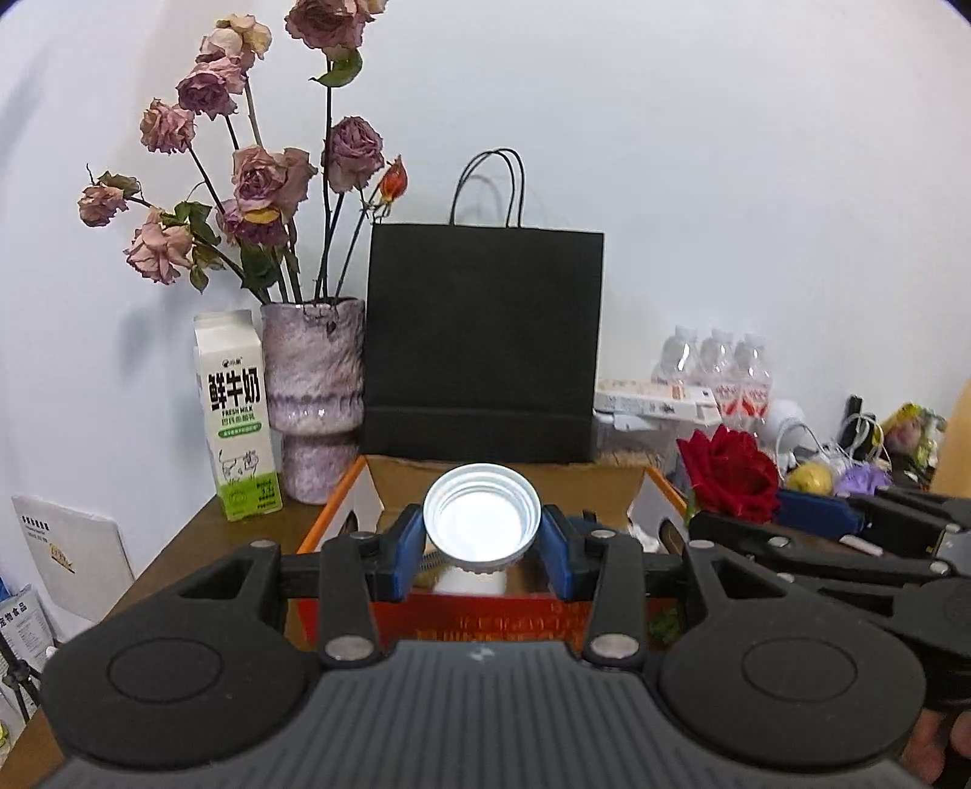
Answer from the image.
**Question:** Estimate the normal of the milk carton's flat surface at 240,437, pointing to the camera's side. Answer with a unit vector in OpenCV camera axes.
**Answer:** [0.66, 0.19, -0.73]

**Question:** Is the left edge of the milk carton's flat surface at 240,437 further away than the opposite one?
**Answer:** No

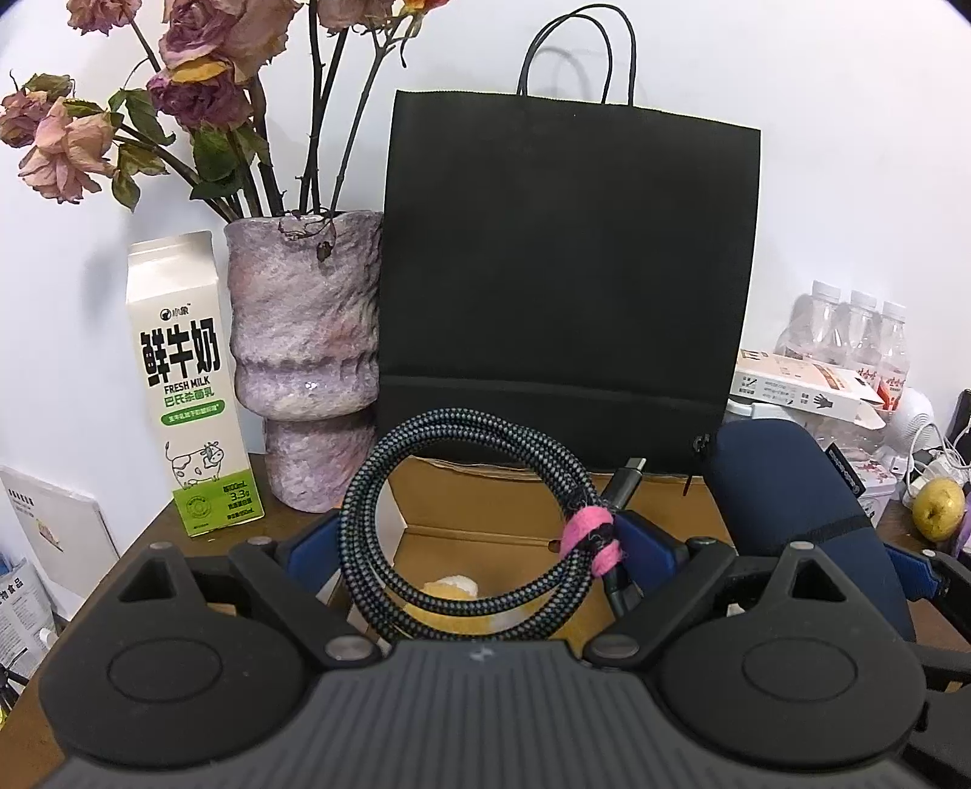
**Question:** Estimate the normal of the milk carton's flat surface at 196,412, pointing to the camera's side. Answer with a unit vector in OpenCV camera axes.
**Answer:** [0.60, 0.31, -0.74]

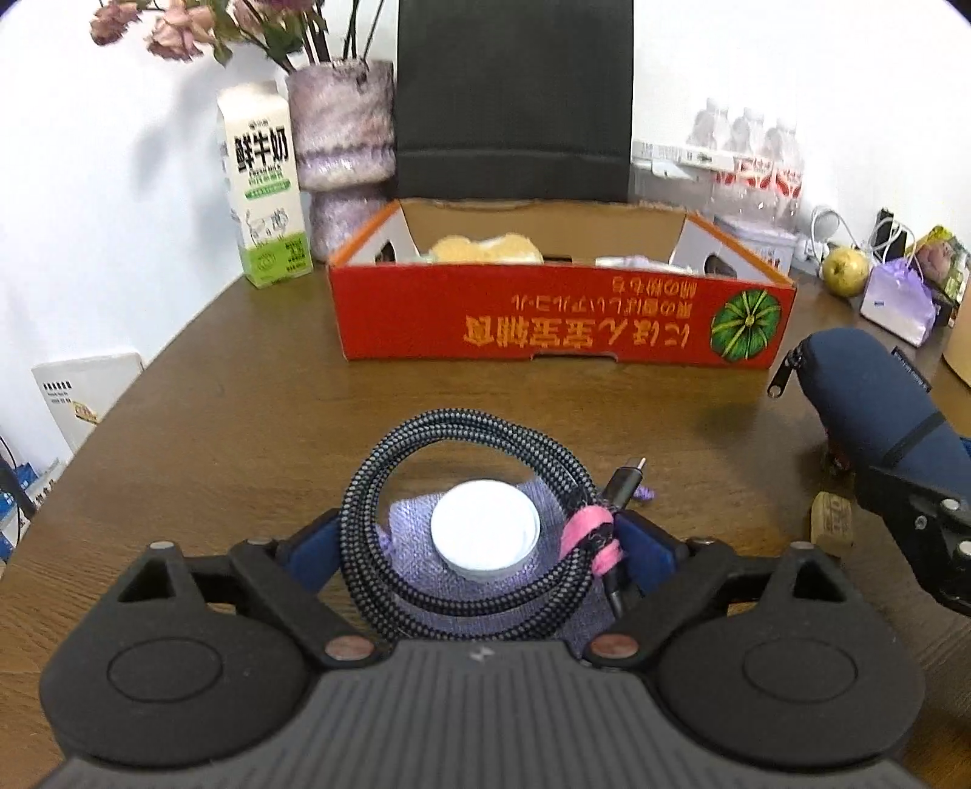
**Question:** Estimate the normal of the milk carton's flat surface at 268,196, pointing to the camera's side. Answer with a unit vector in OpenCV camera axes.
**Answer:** [0.64, 0.42, -0.65]

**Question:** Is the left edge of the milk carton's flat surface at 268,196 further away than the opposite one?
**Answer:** No

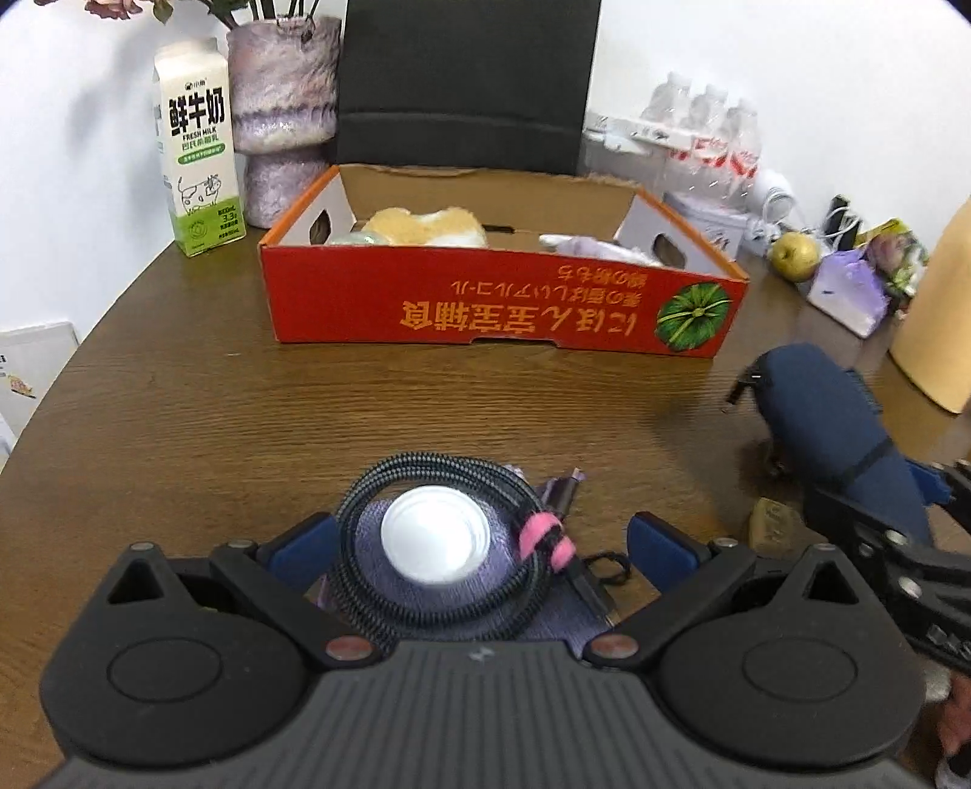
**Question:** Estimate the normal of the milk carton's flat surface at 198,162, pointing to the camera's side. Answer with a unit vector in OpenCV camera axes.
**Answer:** [0.72, 0.49, -0.50]

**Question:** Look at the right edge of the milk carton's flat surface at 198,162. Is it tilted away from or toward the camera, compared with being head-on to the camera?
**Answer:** Away from the camera

